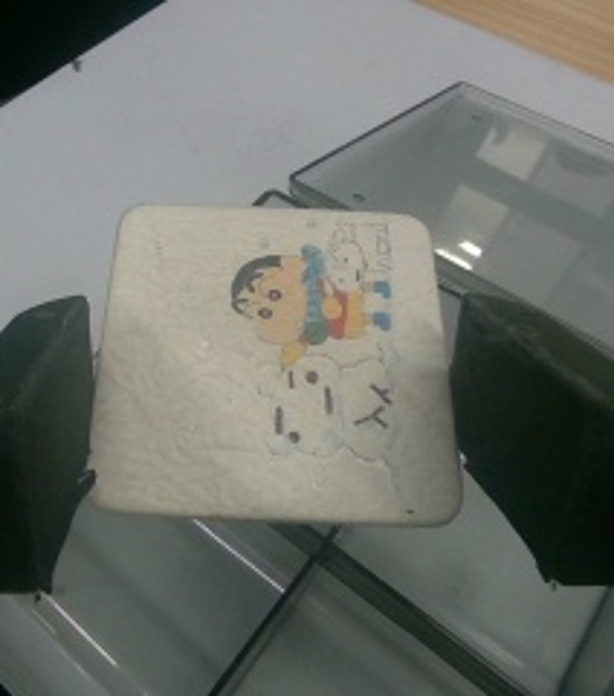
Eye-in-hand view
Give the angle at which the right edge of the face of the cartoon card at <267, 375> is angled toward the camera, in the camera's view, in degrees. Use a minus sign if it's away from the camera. -3
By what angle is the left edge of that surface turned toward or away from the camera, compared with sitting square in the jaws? away from the camera by 1°
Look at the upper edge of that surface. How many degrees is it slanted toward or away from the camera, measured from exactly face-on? away from the camera by 22°
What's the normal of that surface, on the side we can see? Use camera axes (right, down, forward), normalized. [0.10, -0.41, -0.91]
